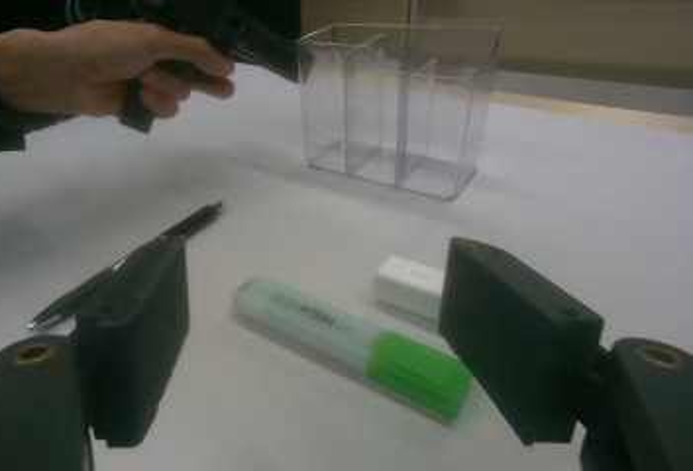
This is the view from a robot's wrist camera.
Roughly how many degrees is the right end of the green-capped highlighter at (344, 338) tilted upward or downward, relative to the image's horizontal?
downward by 26 degrees

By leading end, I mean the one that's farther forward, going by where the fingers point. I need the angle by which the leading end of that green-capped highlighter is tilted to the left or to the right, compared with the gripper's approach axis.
to the left by 52 degrees

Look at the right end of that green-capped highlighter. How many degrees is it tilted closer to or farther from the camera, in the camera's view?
closer to the camera by 21 degrees

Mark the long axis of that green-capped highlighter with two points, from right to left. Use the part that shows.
(465, 397) and (237, 287)

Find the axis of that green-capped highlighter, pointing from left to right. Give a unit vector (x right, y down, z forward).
x=0.86, y=0.29, z=-0.41

